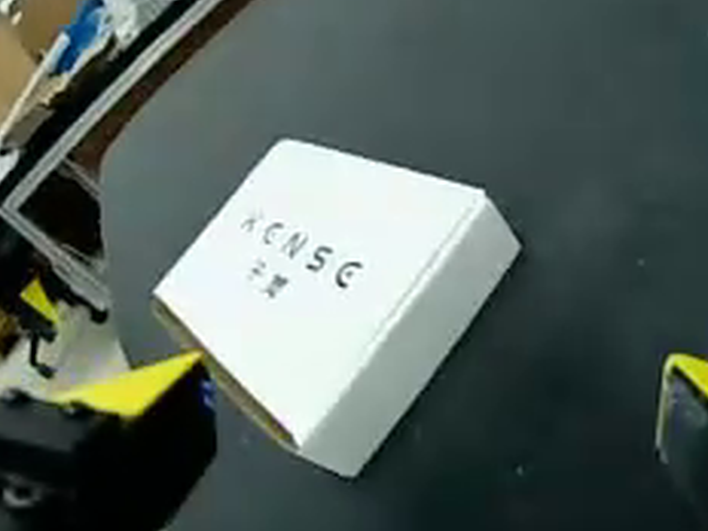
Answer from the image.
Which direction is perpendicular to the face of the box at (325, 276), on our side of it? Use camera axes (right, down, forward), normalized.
(-0.57, -0.53, -0.63)
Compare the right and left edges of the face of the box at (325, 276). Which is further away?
The left edge.
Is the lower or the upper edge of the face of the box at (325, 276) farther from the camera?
The upper edge.
